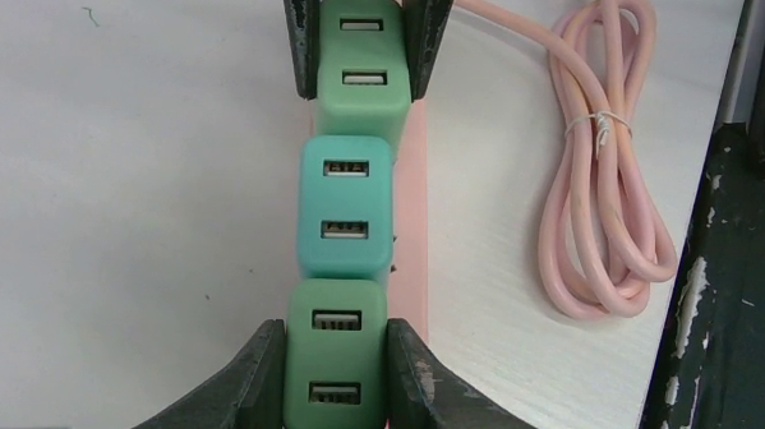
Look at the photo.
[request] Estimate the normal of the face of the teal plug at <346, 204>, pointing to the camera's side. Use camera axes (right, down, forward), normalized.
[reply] (0.07, -0.39, -0.92)
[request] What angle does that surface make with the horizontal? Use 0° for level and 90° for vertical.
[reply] 6 degrees
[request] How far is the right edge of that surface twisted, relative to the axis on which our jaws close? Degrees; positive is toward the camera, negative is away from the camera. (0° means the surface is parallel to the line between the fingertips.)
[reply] 0
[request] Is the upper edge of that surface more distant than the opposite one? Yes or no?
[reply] yes
